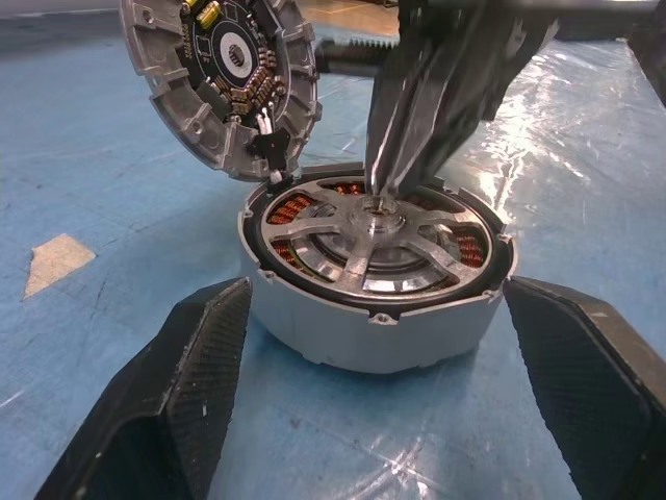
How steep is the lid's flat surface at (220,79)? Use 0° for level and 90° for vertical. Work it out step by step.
Normal (right, down, forward): x=0.85, y=0.01, z=-0.53
Up: x=0.08, y=-0.79, z=-0.60
Result: 68 degrees

